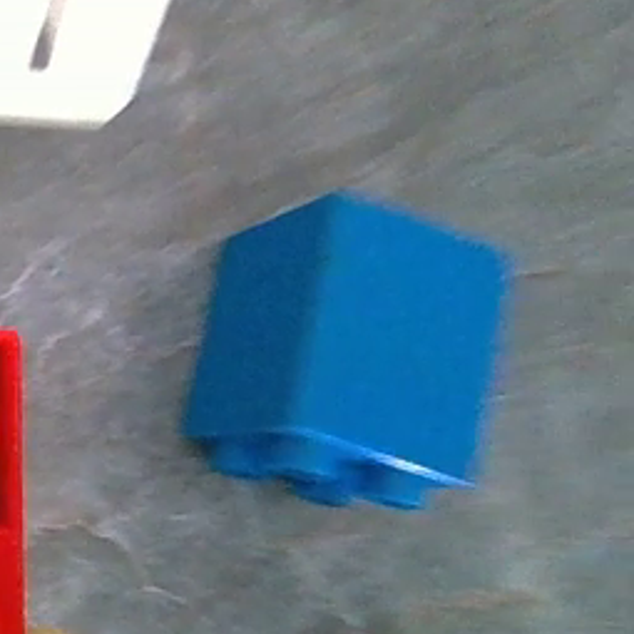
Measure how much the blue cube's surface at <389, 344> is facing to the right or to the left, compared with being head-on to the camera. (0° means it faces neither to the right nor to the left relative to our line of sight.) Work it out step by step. Normal (right, down, forward): x=0.59, y=-0.16, z=-0.79
Result: to the right by 40 degrees
